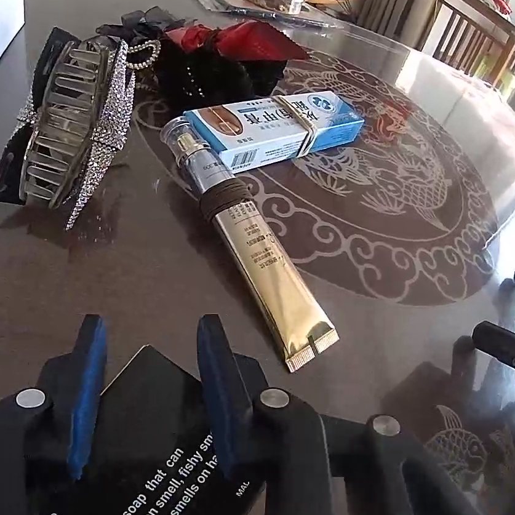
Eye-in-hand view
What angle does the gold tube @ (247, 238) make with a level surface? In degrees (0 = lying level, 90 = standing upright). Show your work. Ends: upper (171, 120); lower (315, 359)
Axis, lower to upper (right, down, forward): x=-0.51, y=-0.84, z=0.20
Up: x=0.34, y=-0.55, z=-0.76
Result: 8°
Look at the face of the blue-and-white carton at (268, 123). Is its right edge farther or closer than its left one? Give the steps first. Normal (right, down, forward): x=0.33, y=-0.55, z=-0.77
Result: farther
